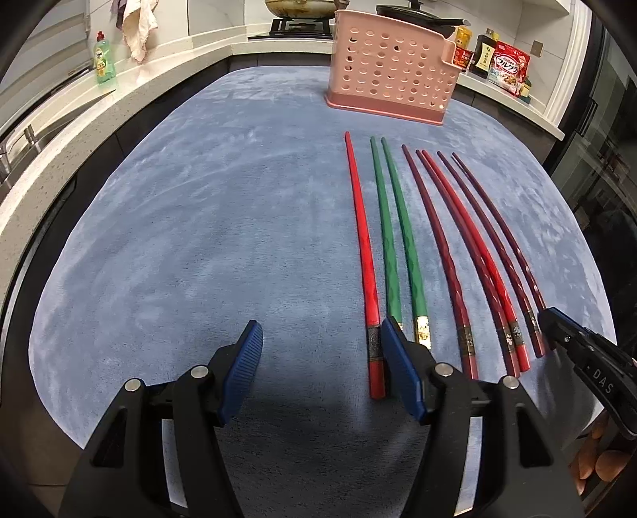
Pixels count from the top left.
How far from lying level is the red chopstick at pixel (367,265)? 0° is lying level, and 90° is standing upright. 0 degrees
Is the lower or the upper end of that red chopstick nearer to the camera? the lower end
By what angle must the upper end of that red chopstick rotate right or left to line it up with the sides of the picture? turn it 7 degrees right
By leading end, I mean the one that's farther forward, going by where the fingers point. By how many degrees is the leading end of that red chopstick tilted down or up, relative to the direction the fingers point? 42 degrees up
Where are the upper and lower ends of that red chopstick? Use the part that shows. (346,131) and (377,399)
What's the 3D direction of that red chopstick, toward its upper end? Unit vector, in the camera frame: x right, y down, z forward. x=0.00, y=-0.84, z=0.54
